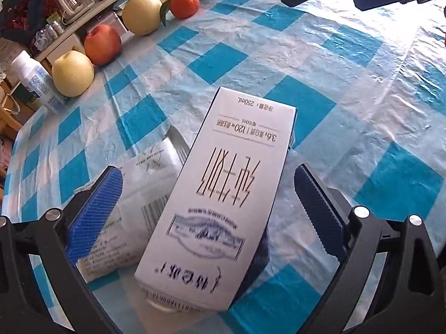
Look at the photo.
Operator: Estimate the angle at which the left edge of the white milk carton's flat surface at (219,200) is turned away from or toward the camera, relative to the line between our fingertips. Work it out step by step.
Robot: Normal (right, down, forward): [-0.08, -0.33, -0.94]
Line between the fingertips: [1.00, -0.01, 0.07]
Result: 8 degrees away from the camera
